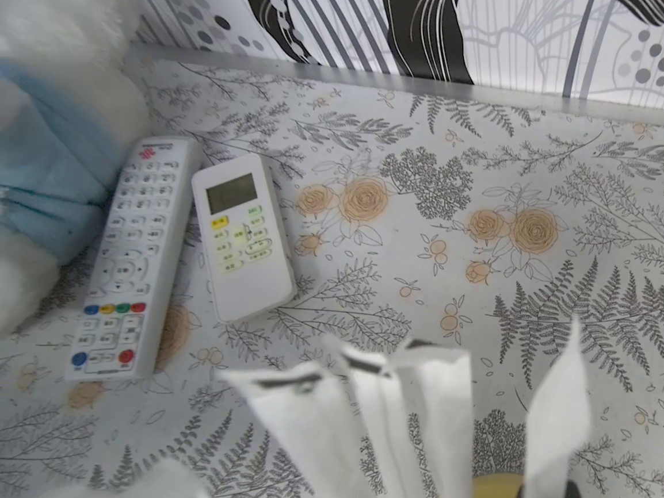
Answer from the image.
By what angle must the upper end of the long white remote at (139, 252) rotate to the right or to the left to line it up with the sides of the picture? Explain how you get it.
Ends: upper (168, 131); lower (107, 380)
Result: turn it left by 14°
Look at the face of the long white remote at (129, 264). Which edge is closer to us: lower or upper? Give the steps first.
Normal (right, down, forward): [-0.41, -0.36, -0.84]
Result: lower
